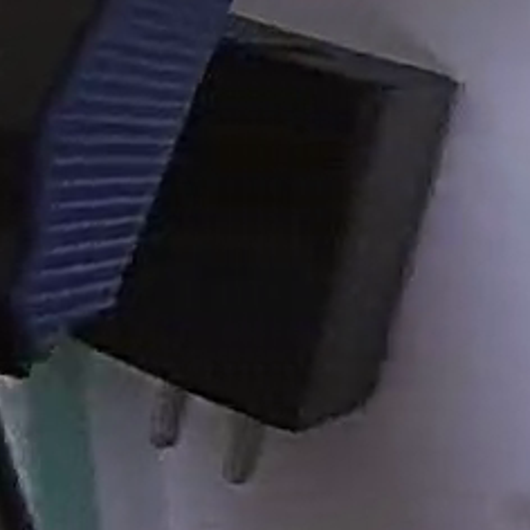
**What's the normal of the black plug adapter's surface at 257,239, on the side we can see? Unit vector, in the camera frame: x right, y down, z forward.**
x=-0.42, y=0.15, z=-0.89

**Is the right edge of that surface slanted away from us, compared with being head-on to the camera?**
no

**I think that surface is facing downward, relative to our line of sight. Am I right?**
yes

